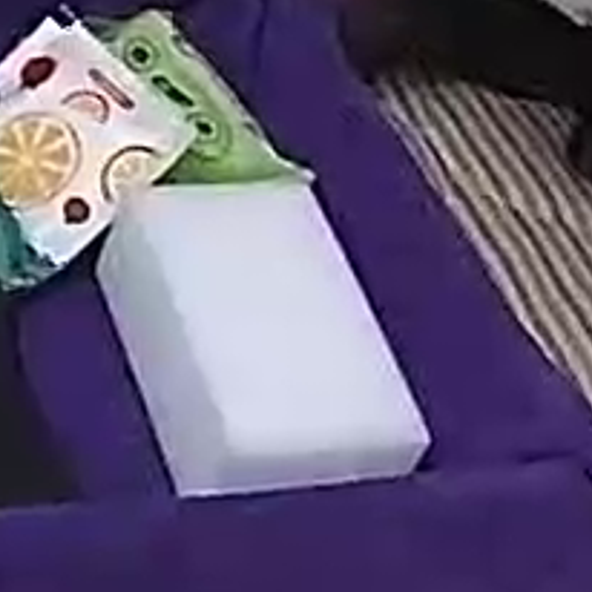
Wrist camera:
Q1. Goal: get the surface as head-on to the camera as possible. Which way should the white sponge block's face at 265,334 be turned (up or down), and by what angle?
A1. Turn it down by 44°

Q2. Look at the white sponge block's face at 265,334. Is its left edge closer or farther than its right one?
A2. Closer

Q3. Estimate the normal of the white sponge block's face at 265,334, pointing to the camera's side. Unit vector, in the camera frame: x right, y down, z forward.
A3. (0.31, -0.68, -0.66)

